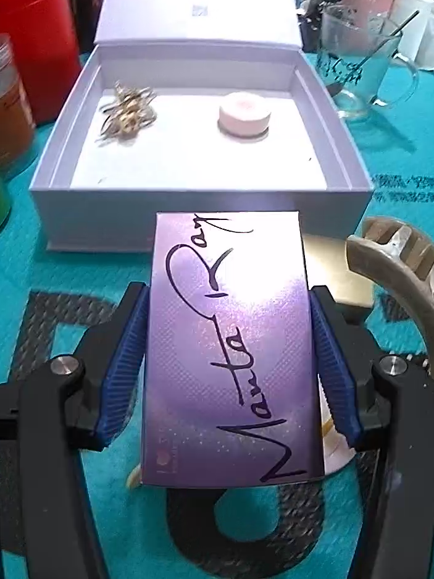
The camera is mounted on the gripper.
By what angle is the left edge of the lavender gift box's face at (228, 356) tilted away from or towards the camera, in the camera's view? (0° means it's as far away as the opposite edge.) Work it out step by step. Normal (right, down, forward): x=0.02, y=-0.35, z=-0.93
Result: 3° towards
